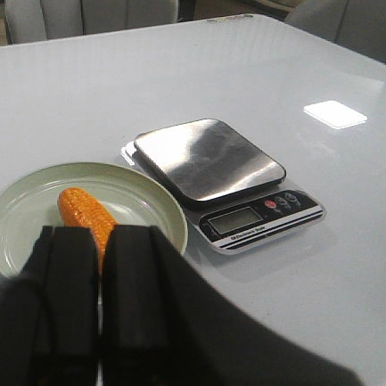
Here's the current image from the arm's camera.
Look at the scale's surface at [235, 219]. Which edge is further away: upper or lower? The upper edge
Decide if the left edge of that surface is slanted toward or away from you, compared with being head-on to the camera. Toward me
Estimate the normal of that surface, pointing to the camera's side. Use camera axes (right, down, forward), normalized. [0.22, -0.71, -0.67]
